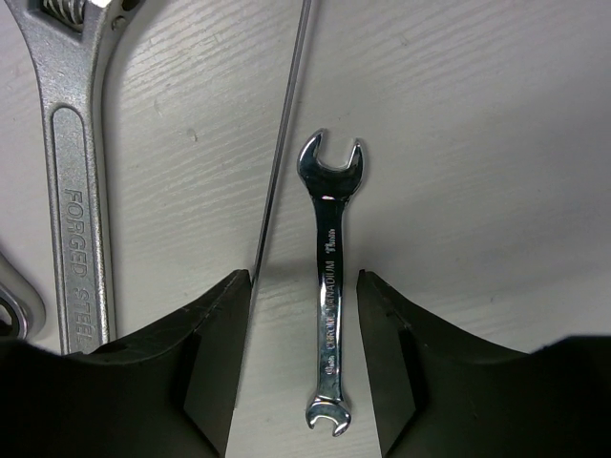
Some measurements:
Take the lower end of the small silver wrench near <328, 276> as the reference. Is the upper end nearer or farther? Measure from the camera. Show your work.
Ends: upper <329, 130>; lower <328, 436>
Axis, lower to upper (right, down, forward): (-0.02, -0.95, -0.32)
Result: Nearer
